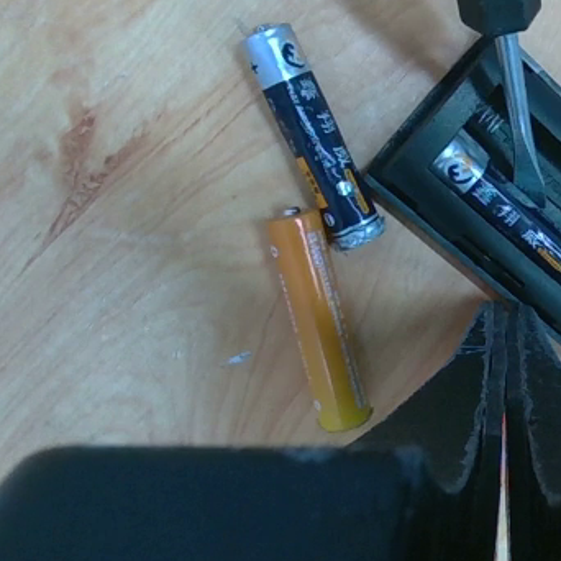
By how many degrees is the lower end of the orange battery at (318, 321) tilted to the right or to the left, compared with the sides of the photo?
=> Right by 14°
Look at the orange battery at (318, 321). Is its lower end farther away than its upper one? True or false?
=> True
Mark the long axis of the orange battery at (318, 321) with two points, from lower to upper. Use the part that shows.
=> (345, 431) and (292, 211)
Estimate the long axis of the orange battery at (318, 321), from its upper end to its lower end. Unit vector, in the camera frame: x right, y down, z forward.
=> (0.24, 0.96, 0.13)
